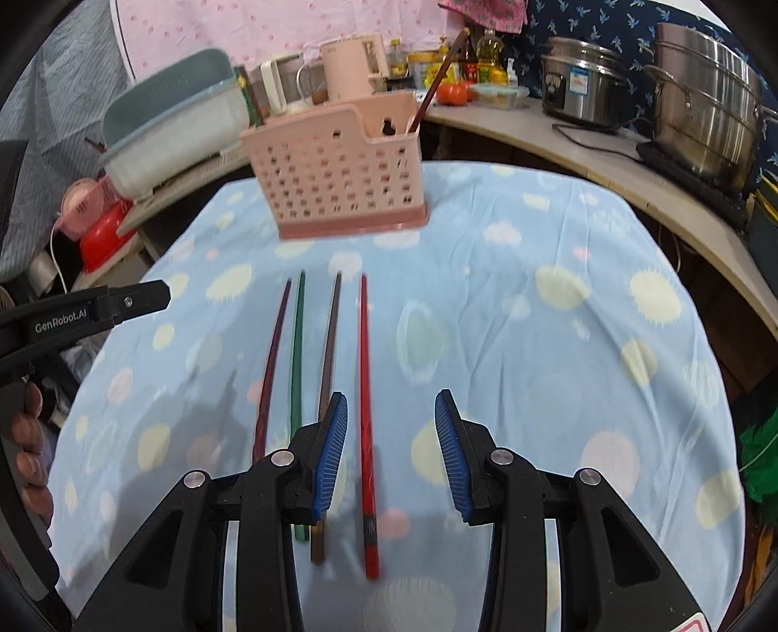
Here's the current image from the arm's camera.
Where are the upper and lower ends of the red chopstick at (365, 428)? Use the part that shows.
(363, 274) and (373, 579)
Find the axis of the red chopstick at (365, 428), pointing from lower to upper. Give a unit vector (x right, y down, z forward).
x=-0.06, y=-0.75, z=0.66
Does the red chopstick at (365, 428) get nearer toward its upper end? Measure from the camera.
Nope
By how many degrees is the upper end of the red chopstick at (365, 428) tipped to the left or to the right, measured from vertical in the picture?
2 deg to the left
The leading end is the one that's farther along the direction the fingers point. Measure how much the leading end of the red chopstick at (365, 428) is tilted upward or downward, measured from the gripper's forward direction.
36 deg upward
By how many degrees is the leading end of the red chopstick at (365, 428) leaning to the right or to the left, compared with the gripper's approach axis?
5 deg to the left
